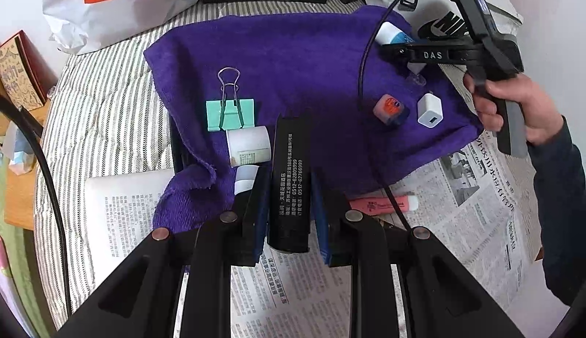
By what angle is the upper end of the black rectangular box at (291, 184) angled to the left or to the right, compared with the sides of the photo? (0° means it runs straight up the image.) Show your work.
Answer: Ends: upper (294, 115); lower (288, 253)
Result: to the right by 2°
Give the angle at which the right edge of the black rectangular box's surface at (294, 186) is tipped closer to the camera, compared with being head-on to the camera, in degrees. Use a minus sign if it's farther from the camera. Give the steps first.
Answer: Normal (right, down, forward): x=0.11, y=-0.28, z=-0.95
Result: -7
